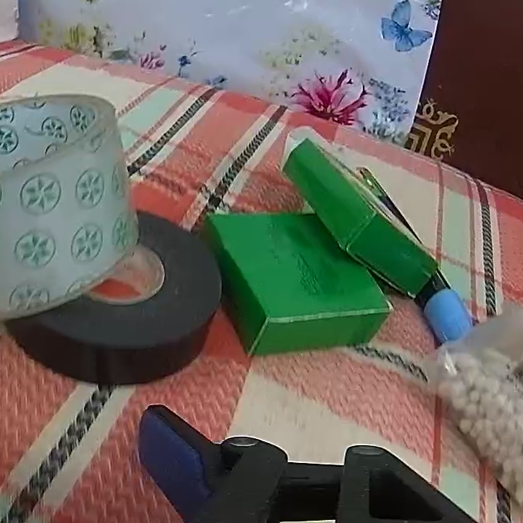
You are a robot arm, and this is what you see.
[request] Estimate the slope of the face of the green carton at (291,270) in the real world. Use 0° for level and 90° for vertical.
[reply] 3°.
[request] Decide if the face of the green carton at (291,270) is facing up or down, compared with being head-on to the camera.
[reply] Up.
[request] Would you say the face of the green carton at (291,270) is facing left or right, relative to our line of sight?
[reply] Right.
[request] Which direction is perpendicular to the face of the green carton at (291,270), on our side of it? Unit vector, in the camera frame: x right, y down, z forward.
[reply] x=0.30, y=-0.75, z=-0.59
